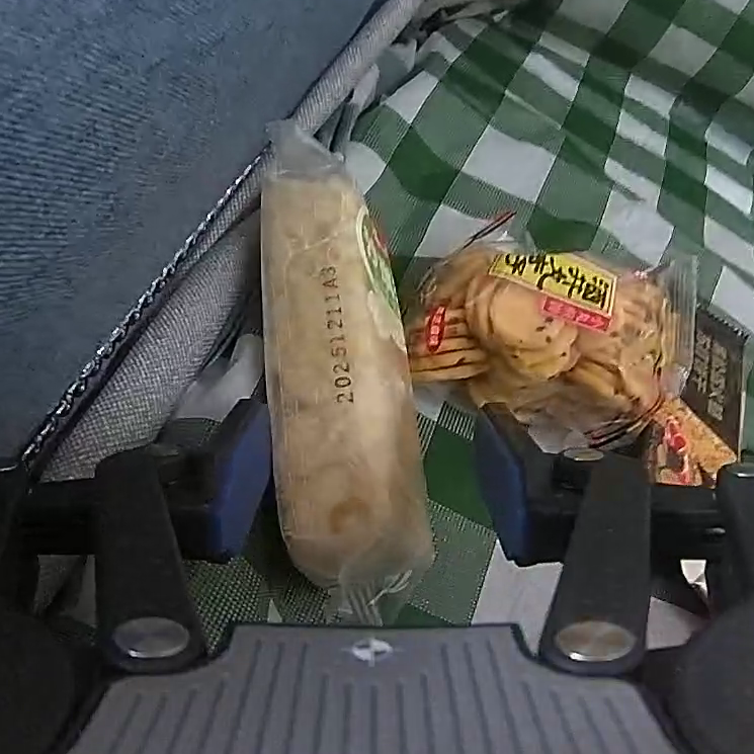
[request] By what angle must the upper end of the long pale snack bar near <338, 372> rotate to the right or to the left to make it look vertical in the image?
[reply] Turn it right by 8°
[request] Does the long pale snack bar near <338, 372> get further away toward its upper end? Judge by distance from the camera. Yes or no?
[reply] Yes
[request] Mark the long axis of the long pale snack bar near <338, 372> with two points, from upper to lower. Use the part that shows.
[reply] <306, 118> and <373, 624>
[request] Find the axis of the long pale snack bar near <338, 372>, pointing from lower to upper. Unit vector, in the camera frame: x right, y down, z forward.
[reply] x=-0.14, y=-0.83, z=0.54
